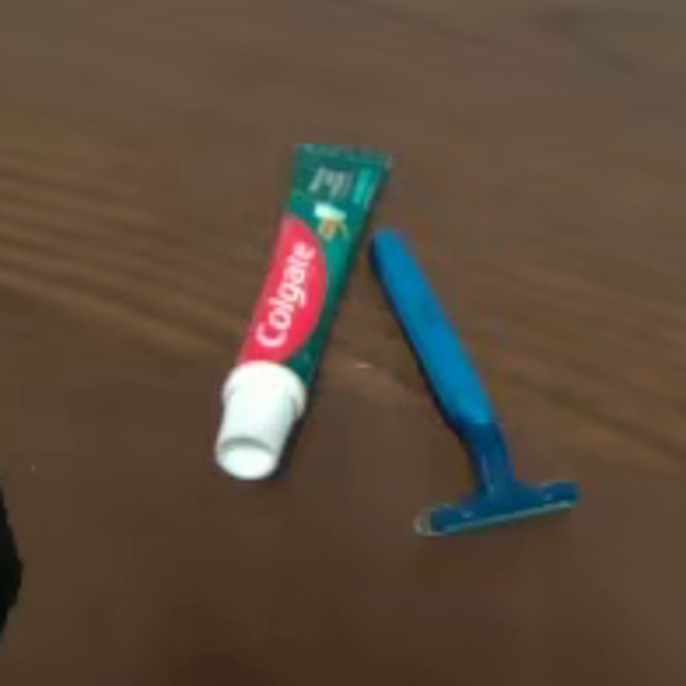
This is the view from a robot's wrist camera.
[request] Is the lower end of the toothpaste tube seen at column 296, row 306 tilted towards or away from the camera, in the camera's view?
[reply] Towards
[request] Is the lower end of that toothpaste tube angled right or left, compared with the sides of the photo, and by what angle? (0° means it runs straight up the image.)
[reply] Left by 17°
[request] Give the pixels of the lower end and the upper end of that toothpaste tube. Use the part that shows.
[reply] column 244, row 478 and column 346, row 144
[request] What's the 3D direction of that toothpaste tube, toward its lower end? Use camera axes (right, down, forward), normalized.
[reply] (-0.15, 0.66, -0.74)
